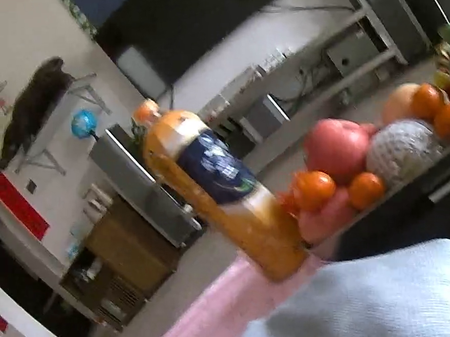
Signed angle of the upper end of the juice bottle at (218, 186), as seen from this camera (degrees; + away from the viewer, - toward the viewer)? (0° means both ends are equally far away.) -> -9
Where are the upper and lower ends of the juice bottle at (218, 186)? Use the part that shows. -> (142, 104) and (299, 265)
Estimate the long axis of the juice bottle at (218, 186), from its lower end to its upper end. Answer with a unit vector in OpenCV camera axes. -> x=-0.70, y=-0.71, z=-0.12
